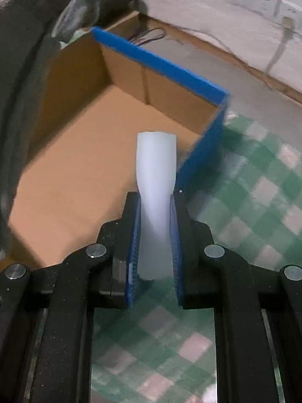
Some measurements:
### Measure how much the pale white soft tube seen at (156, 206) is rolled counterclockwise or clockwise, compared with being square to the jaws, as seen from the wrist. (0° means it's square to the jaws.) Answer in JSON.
{"direction": "CW", "degrees": 2}

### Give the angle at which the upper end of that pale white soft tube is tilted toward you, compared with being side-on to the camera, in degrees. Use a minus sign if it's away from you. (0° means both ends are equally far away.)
4

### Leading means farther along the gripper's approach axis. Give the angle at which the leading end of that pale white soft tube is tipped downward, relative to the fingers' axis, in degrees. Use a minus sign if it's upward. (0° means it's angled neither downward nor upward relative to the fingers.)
-63

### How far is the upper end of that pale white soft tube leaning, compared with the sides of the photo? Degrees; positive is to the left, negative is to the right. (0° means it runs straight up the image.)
-2

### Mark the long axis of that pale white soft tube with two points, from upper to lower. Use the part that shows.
(158, 132) and (154, 279)

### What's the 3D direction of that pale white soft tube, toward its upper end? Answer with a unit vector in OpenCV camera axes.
(0.03, -1.00, -0.05)

